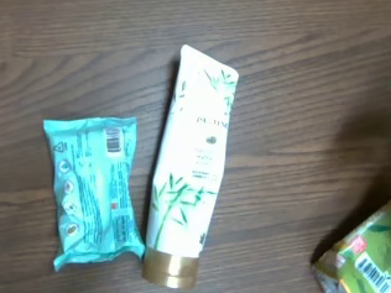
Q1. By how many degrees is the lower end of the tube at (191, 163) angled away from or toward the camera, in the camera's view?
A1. Toward by 5°.

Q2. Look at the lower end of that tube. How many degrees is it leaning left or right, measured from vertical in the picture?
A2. Left by 11°.

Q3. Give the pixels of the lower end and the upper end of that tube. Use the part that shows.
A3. (168, 286) and (212, 50)

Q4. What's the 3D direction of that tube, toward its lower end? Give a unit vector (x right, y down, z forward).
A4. [-0.18, 0.97, -0.13]

